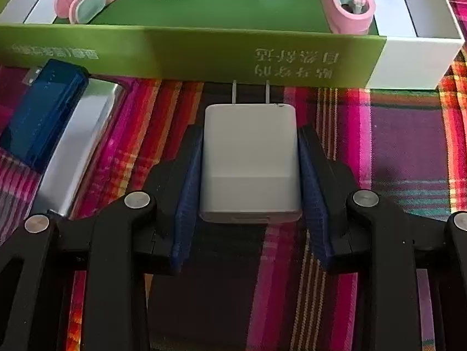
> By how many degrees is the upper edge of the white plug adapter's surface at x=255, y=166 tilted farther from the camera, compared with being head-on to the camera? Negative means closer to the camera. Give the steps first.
Normal (right, down, forward): (-0.04, -0.24, -0.97)
Result: 16
